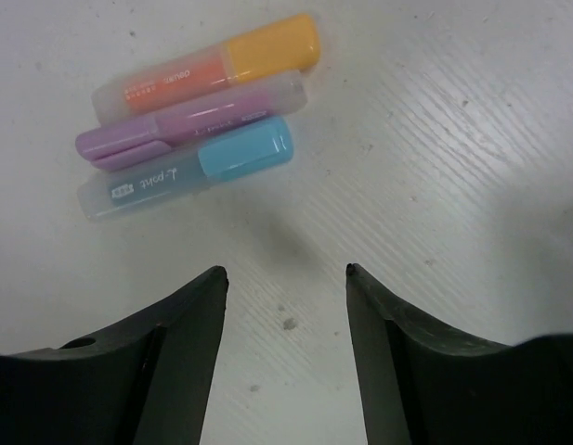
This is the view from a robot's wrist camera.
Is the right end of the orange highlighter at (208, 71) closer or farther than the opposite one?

Closer.

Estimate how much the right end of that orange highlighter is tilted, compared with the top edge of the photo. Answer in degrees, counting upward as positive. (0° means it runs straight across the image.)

19

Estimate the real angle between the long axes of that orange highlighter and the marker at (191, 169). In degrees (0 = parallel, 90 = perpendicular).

3 deg.

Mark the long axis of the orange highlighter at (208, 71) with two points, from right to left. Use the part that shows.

(317, 34) and (94, 110)

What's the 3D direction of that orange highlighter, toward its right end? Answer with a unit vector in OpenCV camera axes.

(0.95, -0.24, -0.20)

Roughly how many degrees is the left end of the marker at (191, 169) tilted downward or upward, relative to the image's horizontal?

19 deg downward.

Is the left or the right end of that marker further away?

The left end.

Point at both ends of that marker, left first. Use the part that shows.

(81, 207) and (290, 135)

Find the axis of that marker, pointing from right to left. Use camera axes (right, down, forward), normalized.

(-0.93, 0.27, 0.24)

